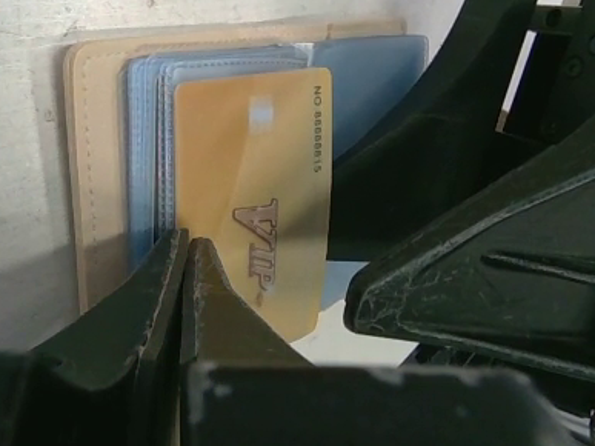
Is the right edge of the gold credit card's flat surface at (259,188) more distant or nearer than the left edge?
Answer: more distant
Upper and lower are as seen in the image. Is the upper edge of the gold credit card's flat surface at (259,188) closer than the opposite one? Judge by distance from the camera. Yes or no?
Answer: yes
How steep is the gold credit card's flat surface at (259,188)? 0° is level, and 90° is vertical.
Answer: 12 degrees
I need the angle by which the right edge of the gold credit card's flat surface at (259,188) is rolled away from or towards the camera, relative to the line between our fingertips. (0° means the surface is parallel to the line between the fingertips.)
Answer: 37 degrees away from the camera
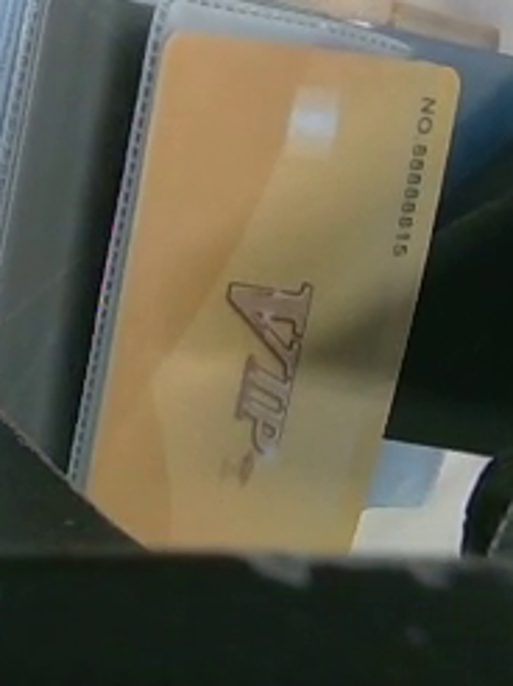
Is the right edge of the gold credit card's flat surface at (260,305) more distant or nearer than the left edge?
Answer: more distant
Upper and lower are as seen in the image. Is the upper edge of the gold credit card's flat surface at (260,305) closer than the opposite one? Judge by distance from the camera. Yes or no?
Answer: yes
